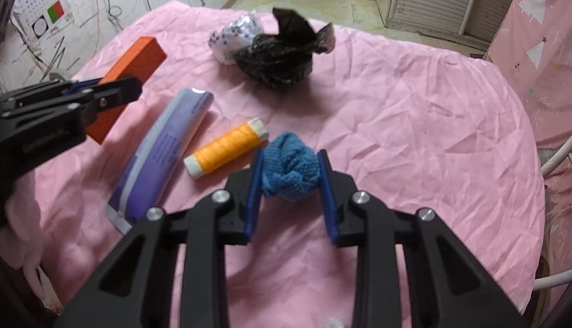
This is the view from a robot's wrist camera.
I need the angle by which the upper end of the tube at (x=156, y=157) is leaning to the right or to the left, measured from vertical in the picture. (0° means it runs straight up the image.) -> to the right by 30 degrees
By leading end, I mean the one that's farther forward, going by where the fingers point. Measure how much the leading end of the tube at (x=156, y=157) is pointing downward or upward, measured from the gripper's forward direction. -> upward by 42 degrees
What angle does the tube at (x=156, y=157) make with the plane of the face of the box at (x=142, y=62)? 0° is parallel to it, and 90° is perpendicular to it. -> 3 degrees
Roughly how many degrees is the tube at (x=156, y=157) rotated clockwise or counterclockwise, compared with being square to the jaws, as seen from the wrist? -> clockwise by 32 degrees
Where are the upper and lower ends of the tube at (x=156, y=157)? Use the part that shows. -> (x=203, y=86) and (x=118, y=231)
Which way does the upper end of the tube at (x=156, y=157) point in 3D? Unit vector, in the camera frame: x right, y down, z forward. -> x=0.38, y=-0.88, z=0.28
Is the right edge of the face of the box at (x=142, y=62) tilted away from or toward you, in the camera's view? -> away from me
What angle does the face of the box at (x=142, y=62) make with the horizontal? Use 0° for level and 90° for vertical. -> 82 degrees
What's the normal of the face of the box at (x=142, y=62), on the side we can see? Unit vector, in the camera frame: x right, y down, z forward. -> x=0.87, y=0.33, z=-0.37
